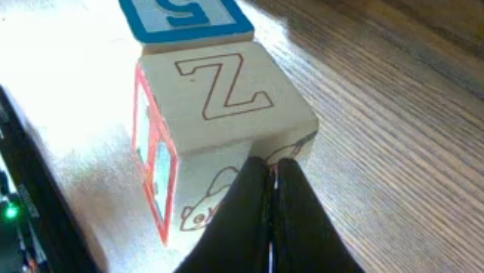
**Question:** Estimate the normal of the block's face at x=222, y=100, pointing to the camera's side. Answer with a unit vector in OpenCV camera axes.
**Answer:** (0.15, -0.68, -0.71)

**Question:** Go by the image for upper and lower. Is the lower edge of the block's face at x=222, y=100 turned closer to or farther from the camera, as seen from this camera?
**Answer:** Closer

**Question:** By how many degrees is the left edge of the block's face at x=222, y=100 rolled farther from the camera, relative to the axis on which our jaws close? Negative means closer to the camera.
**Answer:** -10

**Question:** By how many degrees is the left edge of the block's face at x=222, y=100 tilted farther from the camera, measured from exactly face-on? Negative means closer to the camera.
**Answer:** -11

